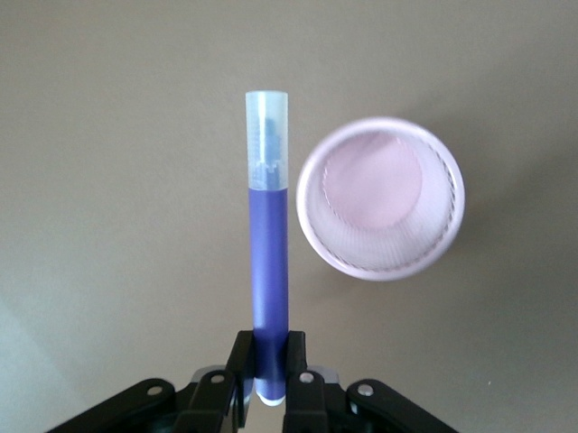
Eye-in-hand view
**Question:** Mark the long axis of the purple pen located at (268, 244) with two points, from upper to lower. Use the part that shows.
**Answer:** (266, 91) and (271, 405)

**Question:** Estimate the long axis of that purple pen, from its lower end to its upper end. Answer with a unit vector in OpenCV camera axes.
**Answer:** (0.00, -0.98, -0.17)

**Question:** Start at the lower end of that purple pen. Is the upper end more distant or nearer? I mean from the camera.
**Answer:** Nearer

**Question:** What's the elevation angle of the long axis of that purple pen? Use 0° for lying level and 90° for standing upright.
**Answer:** 3°

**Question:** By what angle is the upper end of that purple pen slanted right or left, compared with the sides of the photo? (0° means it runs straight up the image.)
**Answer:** Left by 1°

